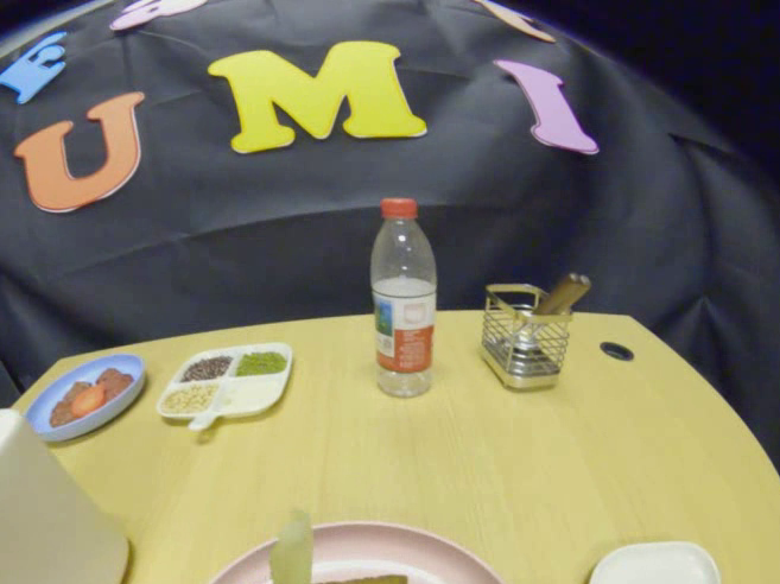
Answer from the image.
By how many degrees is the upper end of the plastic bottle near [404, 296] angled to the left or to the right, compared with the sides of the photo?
1 deg left
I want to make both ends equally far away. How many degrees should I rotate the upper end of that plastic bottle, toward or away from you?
turn it 15 deg away from me
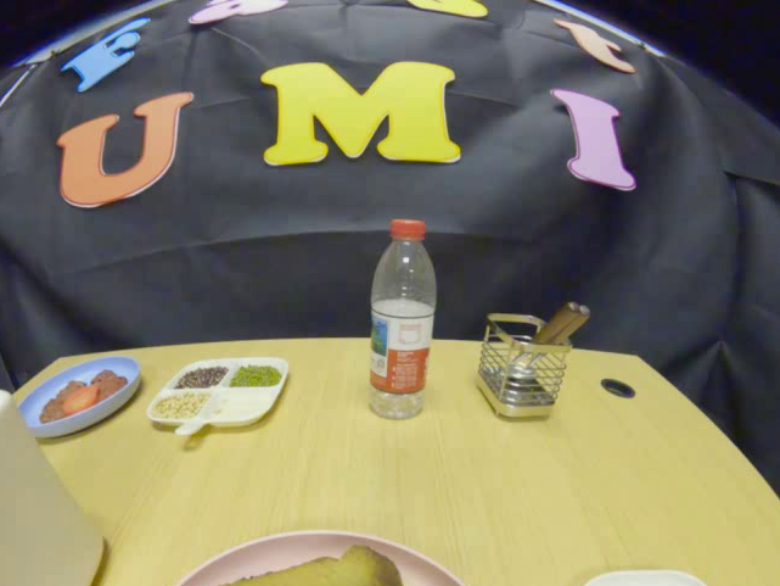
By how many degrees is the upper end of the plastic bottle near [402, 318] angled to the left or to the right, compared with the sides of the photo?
4 deg right
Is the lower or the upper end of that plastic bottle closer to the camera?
upper
